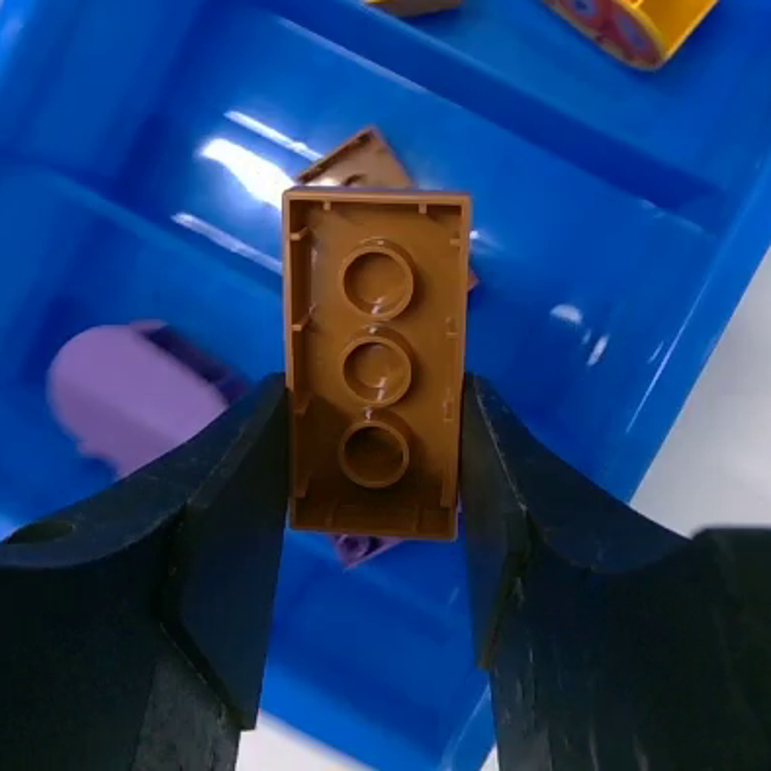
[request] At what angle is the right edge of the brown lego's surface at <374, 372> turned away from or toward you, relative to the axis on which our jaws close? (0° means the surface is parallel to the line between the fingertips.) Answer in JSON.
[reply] {"direction": "toward", "degrees": 4}
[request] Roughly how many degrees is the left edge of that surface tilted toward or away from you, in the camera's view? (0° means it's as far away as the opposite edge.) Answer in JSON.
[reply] {"direction": "away", "degrees": 7}
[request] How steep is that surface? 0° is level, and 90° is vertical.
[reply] 11°.
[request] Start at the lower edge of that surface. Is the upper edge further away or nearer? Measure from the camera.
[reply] Nearer.
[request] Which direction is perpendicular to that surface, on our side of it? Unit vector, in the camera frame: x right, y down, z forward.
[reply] (-0.11, 0.31, -0.94)
